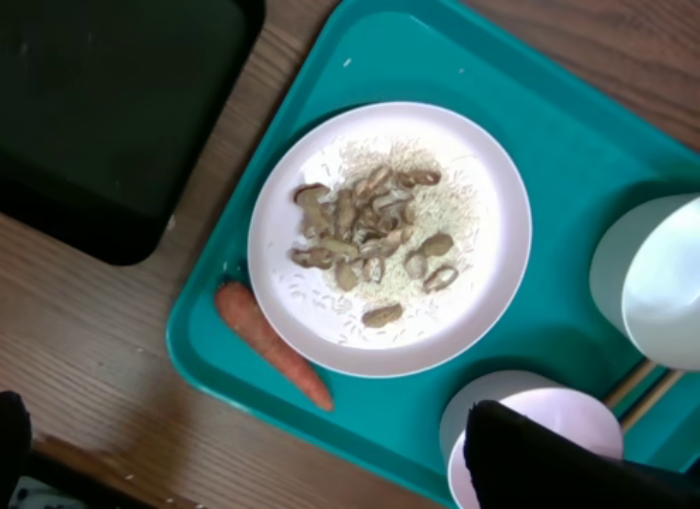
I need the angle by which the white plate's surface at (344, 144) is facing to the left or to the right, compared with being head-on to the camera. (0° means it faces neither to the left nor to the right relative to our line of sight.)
right by 10 degrees
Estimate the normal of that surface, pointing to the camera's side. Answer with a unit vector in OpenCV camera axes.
x=0.19, y=0.28, z=-0.94
